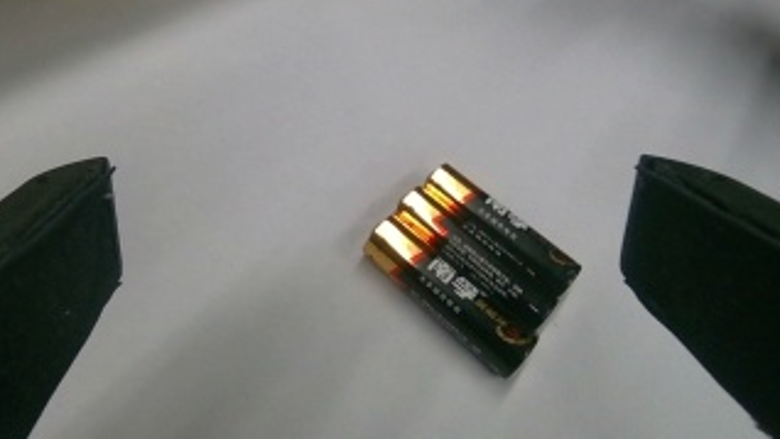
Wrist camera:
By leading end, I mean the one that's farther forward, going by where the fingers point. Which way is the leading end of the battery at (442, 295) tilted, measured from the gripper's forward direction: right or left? left
